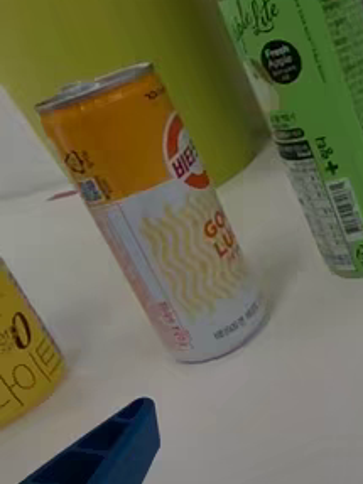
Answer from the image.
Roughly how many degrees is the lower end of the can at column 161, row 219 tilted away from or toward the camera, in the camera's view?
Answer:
16° away from the camera
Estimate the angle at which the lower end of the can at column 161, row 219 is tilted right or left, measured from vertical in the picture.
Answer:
25° right
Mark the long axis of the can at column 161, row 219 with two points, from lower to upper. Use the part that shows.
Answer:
column 224, row 354 and column 94, row 76
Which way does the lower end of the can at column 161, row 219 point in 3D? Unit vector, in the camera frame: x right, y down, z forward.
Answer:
(0.39, 0.87, 0.30)
